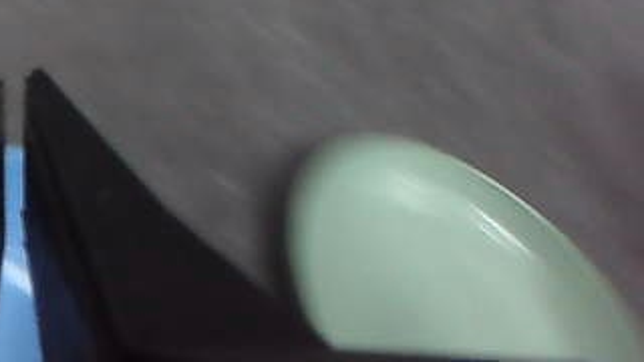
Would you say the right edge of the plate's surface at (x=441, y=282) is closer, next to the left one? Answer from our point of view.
no

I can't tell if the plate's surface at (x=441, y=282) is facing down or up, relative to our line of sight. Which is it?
up

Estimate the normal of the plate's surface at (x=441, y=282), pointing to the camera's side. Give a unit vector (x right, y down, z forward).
(0.51, -0.57, -0.65)

